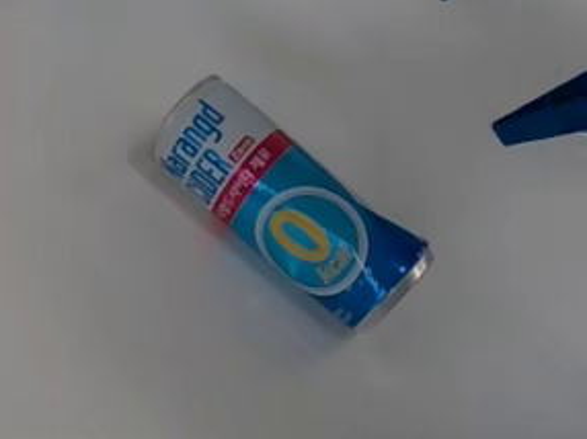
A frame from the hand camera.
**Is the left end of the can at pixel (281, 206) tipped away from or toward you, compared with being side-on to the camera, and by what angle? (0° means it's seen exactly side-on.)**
away by 2 deg

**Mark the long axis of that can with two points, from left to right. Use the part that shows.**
(173, 110) and (393, 306)

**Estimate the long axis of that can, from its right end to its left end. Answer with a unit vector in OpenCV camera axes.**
(-0.74, -0.68, 0.01)

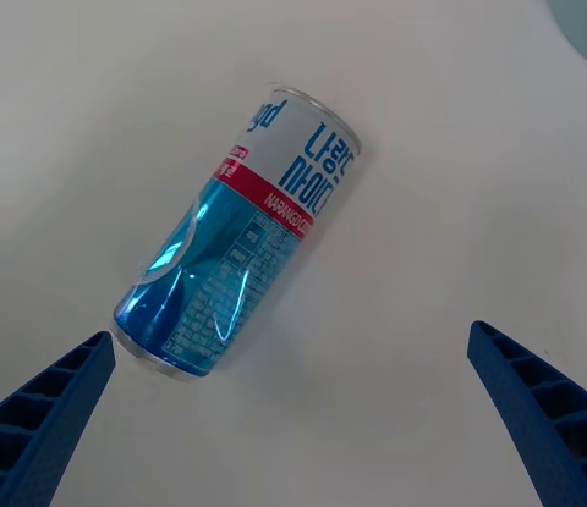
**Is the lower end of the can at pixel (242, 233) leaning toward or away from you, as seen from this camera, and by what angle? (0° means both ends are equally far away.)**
away by 3 deg

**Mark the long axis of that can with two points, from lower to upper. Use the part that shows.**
(153, 367) and (326, 106)

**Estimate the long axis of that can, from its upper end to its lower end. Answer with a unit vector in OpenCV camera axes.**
(-0.55, 0.84, 0.02)

